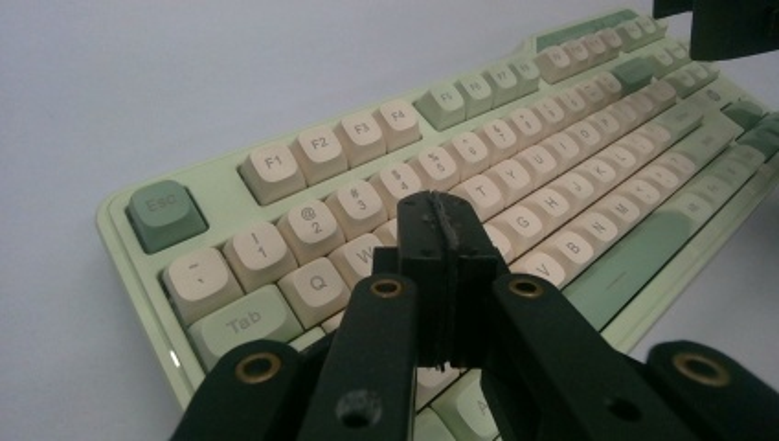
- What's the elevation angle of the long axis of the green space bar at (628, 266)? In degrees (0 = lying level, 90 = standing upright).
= 0°
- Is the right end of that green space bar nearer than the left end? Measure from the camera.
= no
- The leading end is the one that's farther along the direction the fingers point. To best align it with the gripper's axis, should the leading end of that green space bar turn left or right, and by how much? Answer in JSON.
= {"turn": "left", "degrees": 53}
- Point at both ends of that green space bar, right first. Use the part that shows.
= (682, 214) and (580, 313)
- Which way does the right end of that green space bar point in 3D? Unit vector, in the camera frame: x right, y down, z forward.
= x=0.77, y=-0.41, z=0.48
